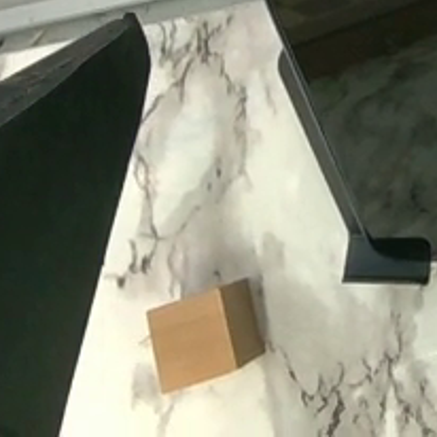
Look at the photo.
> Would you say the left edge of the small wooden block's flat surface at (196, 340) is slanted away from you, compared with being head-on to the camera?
Yes
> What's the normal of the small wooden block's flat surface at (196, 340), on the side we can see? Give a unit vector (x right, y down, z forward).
x=-0.35, y=0.06, z=-0.94
